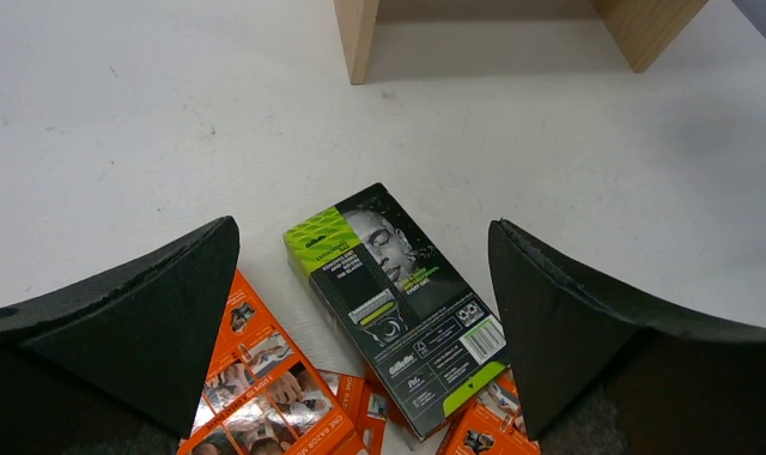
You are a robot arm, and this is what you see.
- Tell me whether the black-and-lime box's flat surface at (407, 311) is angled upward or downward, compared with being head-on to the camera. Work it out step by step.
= Normal (right, down, forward): [0.06, -0.51, -0.86]
Result: Upward.
